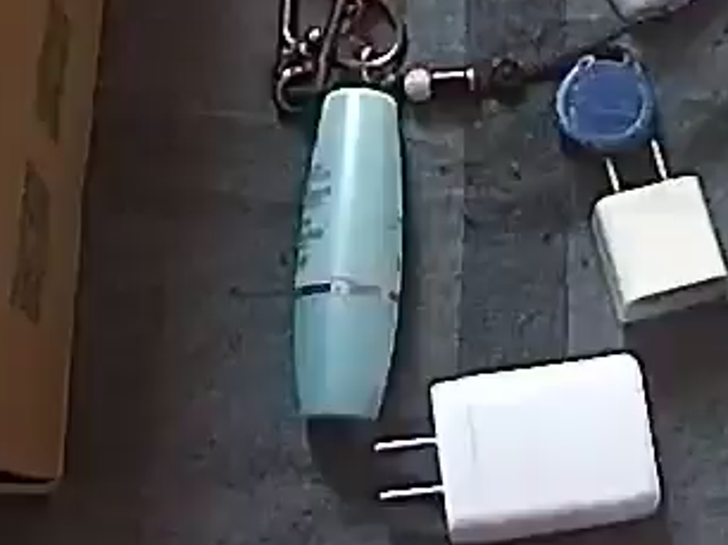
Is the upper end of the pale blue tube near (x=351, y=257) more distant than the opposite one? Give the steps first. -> Ends: upper (x=364, y=87); lower (x=337, y=426)
Axis, lower to upper (right, down, forward): (0.07, -0.97, 0.23)
Result: yes
